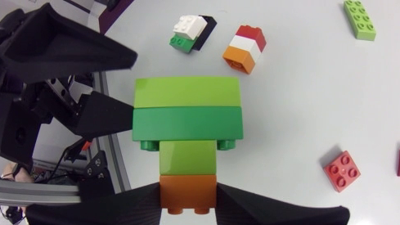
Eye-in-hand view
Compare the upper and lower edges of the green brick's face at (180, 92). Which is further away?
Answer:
Upper
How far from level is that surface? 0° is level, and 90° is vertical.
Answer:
32°
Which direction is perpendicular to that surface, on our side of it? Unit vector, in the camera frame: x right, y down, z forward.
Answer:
x=0.03, y=-0.26, z=-0.97
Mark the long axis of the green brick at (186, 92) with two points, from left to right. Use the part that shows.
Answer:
(133, 95) and (240, 91)
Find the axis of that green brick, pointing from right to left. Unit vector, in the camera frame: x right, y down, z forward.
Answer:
x=-1.00, y=0.04, z=-0.05
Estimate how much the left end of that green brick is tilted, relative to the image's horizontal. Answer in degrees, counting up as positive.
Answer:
-2
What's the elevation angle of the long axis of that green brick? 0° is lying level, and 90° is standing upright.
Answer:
32°
